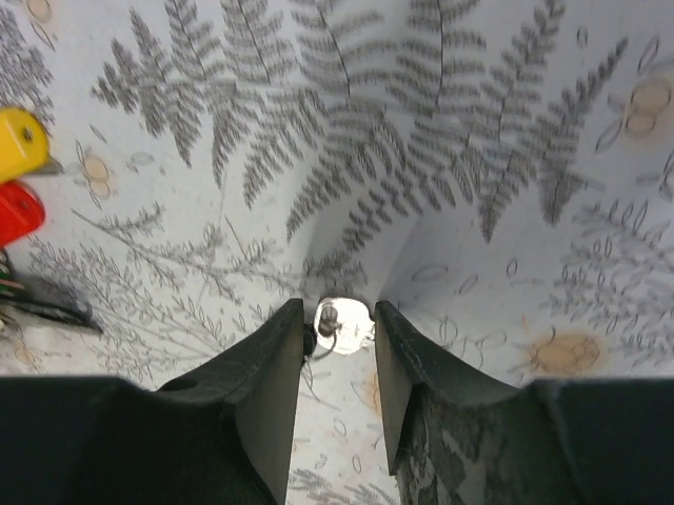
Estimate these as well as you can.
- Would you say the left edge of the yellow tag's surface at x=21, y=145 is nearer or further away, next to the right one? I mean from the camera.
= Further away
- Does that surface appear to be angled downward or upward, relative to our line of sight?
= Down
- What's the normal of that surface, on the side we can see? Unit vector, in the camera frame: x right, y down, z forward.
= [-0.12, 0.35, -0.93]
